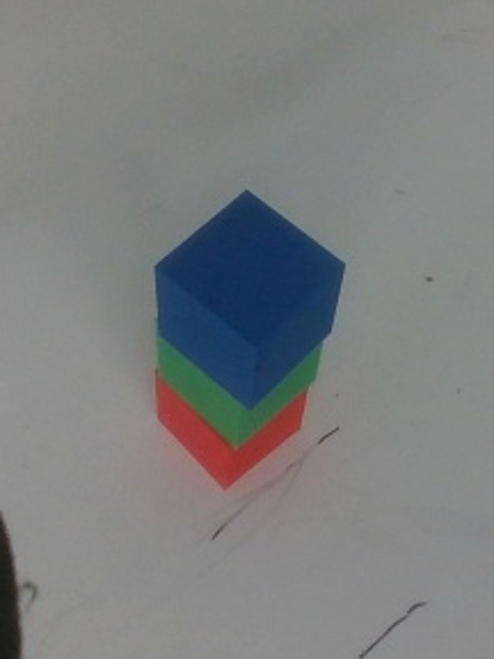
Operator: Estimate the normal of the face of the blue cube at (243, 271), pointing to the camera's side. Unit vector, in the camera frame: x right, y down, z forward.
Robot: [0.03, -0.50, -0.87]
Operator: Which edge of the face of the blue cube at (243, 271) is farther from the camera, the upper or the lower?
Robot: Upper
